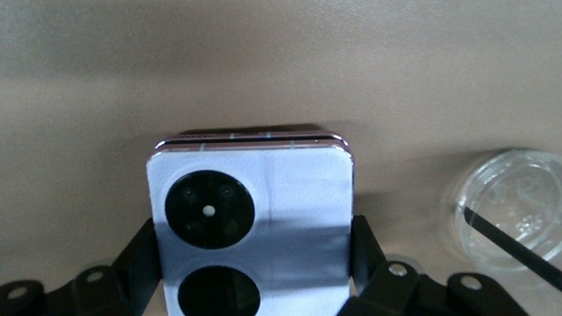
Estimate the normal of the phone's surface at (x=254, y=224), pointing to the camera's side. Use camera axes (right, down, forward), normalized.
[0.05, 0.37, -0.93]
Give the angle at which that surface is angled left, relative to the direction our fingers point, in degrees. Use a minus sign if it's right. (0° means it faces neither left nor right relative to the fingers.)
-2
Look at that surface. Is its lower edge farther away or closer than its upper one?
Farther away.
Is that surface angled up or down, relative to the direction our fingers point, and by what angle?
6 degrees down.
